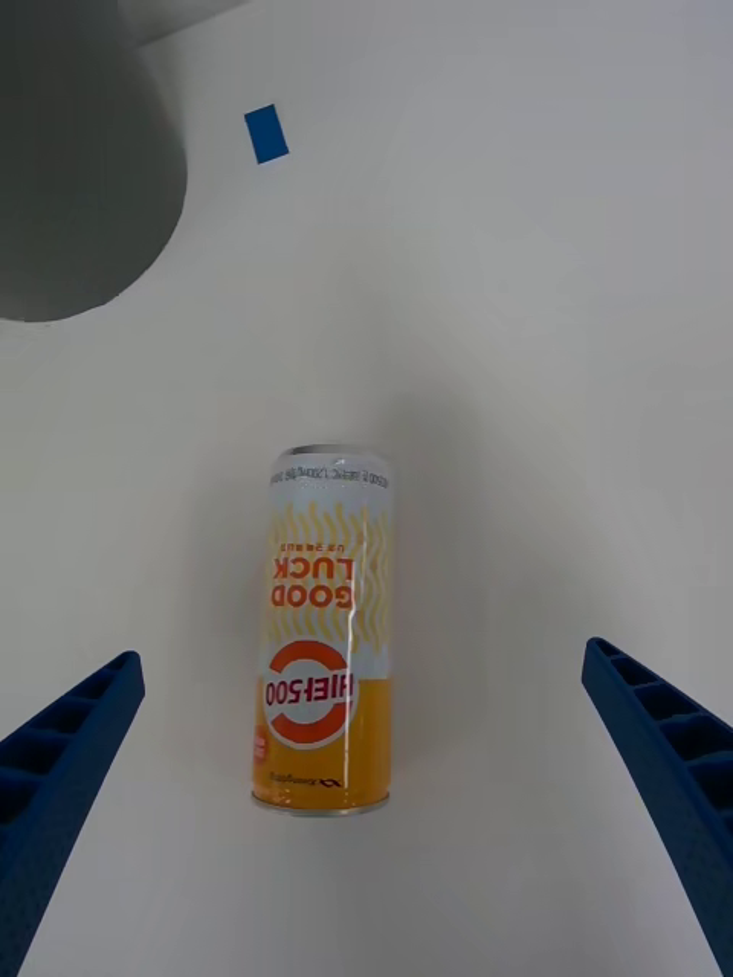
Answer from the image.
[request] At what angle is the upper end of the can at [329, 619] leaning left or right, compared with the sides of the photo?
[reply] Right by 3 deg
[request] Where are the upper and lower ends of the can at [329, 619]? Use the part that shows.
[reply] [339, 445] and [318, 815]
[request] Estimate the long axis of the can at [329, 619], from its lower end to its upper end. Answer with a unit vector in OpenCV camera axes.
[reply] x=0.04, y=-0.97, z=0.24
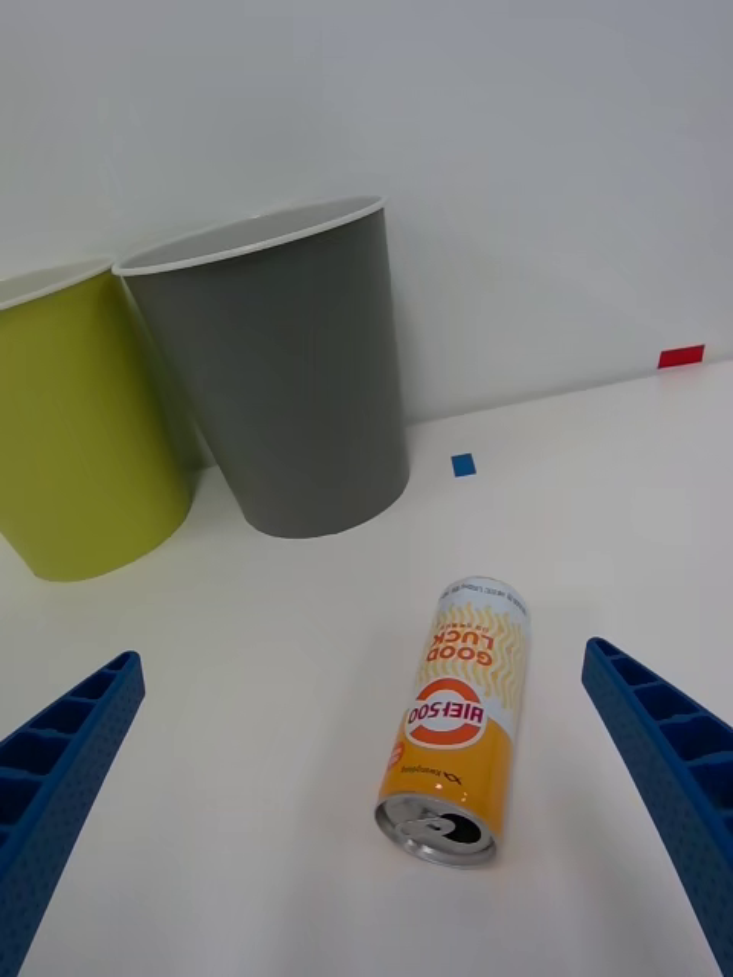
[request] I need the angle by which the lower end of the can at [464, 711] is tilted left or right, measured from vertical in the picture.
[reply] Left by 11 deg
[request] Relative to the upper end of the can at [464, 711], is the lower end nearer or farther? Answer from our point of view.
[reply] Nearer
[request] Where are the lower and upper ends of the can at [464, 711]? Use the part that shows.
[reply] [434, 862] and [490, 578]
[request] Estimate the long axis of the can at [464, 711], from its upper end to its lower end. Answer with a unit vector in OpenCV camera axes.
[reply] x=-0.29, y=0.59, z=-0.75
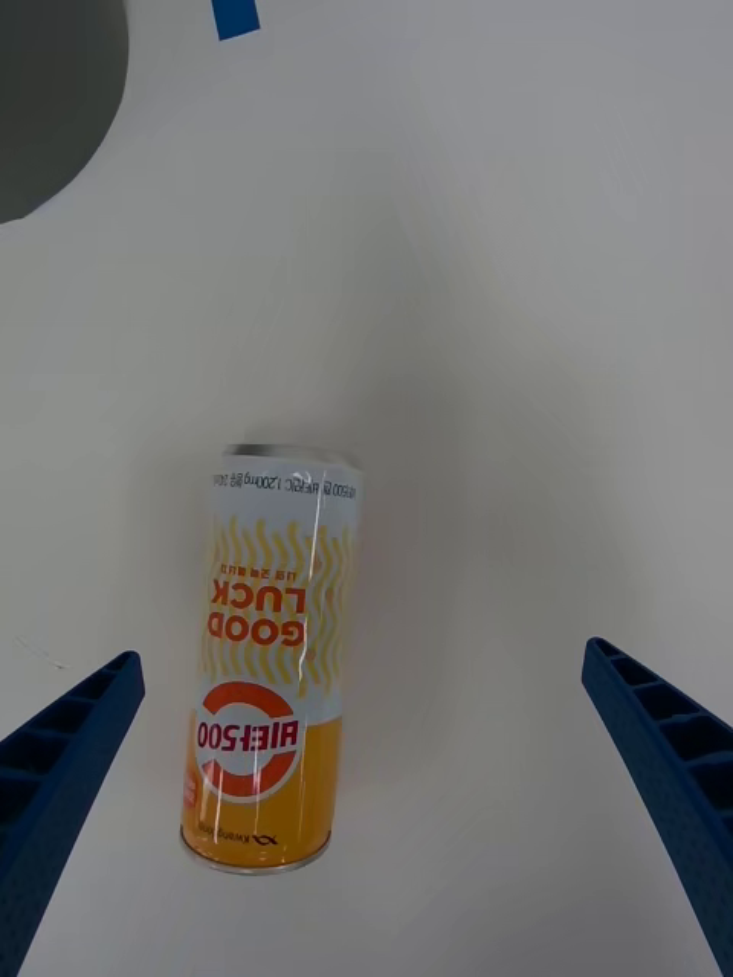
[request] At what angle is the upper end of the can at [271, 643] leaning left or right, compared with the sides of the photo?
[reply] Right by 5 deg
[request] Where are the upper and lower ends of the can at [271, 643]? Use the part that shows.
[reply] [289, 447] and [252, 872]
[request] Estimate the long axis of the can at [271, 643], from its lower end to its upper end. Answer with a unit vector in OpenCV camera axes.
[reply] x=0.08, y=-0.99, z=0.06
